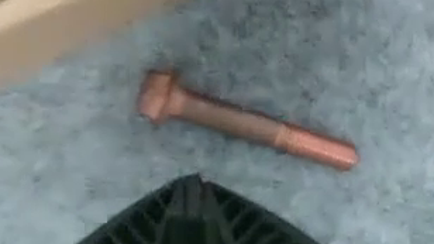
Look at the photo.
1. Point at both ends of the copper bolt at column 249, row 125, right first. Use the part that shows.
column 358, row 161 and column 140, row 91
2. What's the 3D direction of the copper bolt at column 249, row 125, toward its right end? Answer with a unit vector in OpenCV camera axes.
[0.93, 0.30, 0.22]
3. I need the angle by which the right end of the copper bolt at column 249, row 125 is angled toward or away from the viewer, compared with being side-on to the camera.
away by 16 deg
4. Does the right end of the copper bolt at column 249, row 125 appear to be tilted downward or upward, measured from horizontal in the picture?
down
